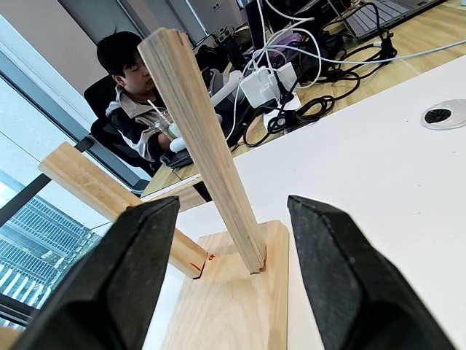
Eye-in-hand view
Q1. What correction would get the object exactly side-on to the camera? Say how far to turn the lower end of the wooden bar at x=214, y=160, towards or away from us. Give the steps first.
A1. Ends: lower x=261, y=270; upper x=158, y=29
Axis, upper to lower (right, down, forward): [0.33, 0.84, 0.43]
Result: Turn it towards us by 27 degrees

